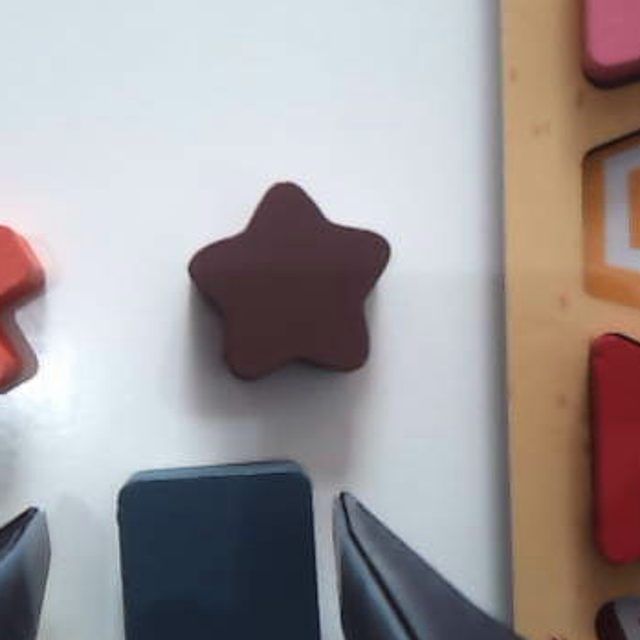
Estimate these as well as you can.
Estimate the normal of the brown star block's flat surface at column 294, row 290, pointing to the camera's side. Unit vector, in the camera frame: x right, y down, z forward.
x=0.12, y=-0.01, z=-0.99
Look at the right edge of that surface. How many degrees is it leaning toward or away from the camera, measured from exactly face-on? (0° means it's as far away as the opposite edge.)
away from the camera by 5 degrees
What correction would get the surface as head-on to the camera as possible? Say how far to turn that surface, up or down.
turn it down by 3 degrees
